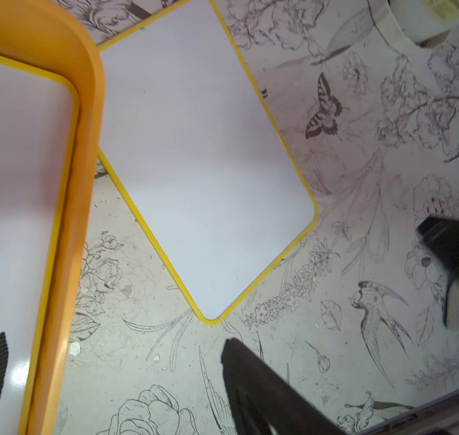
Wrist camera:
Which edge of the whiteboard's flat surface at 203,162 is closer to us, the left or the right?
left
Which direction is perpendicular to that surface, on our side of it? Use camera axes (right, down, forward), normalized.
[0.65, -0.02, -0.76]
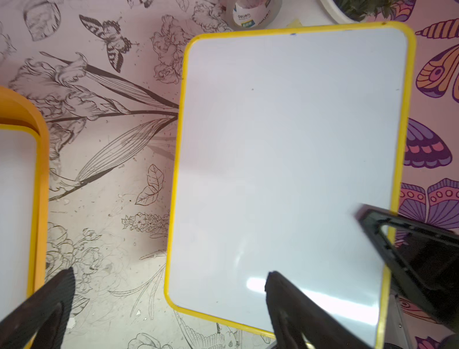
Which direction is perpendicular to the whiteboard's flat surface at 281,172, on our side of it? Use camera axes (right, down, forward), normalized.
[0.02, 0.03, -1.00]
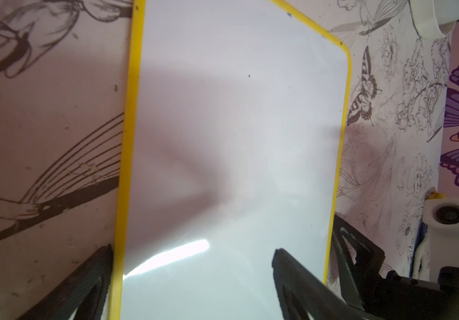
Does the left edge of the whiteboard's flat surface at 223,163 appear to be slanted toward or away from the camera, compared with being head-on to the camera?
toward
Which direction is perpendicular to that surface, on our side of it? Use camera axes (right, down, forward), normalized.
[0.60, 0.10, -0.79]
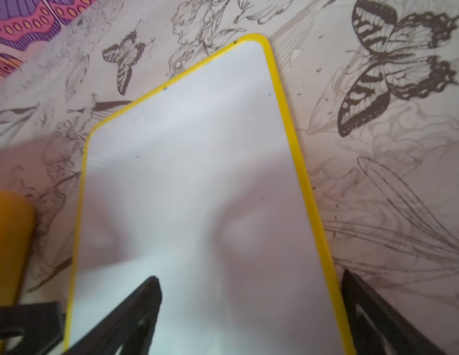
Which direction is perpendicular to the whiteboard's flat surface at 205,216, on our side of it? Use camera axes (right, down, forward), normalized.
[-0.48, -0.24, -0.85]
